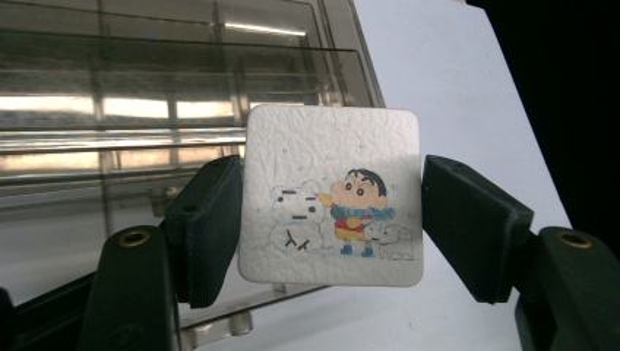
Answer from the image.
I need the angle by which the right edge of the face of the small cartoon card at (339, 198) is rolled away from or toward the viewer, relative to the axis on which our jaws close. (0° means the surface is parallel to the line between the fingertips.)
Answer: 0°
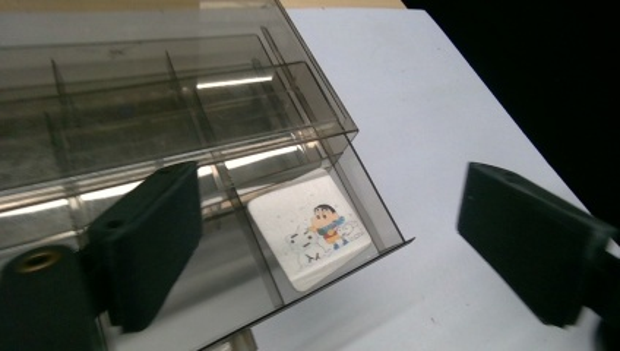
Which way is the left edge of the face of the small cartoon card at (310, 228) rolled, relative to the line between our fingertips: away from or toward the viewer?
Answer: toward
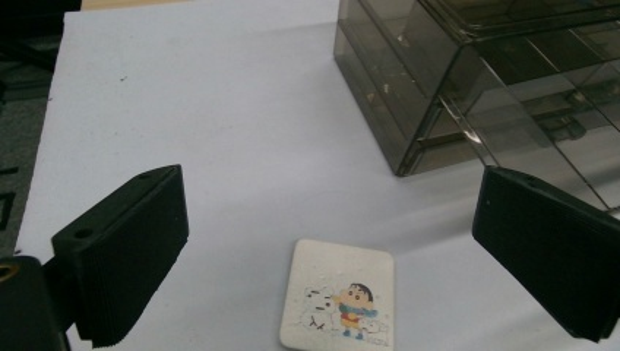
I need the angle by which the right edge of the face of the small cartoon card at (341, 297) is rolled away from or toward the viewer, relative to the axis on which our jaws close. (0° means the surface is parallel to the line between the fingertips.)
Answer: away by 1°
